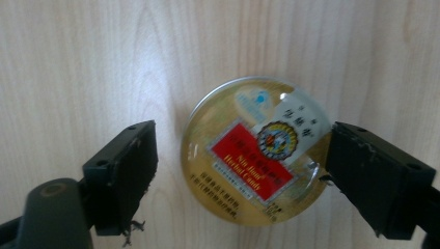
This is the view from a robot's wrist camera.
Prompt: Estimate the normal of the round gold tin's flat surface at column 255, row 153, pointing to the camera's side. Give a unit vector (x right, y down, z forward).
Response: (-0.01, 0.21, -0.98)

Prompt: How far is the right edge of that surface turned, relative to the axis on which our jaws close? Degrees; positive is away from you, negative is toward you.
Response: -1

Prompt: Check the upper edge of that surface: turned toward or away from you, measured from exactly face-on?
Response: Toward.

